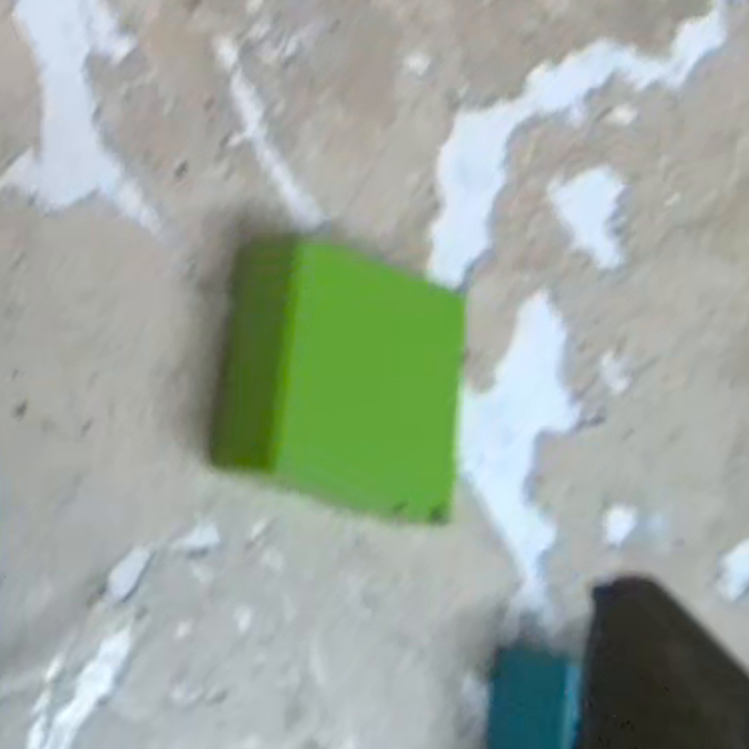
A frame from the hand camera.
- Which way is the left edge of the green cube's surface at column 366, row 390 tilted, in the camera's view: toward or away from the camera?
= Toward.
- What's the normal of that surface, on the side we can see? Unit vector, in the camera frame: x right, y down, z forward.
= [0.58, -0.07, -0.81]
